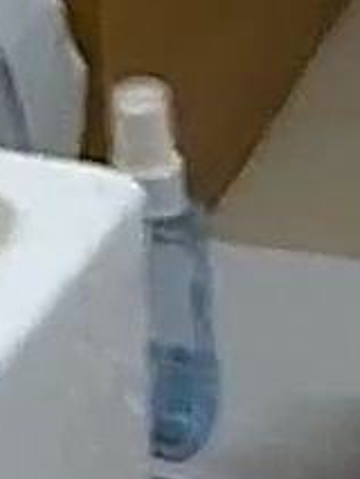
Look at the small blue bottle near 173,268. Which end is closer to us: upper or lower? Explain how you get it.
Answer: Ends: lower 198,459; upper 145,76
Axis, upper to lower (right, down, forward): (0.12, 0.87, 0.48)
Result: the upper end
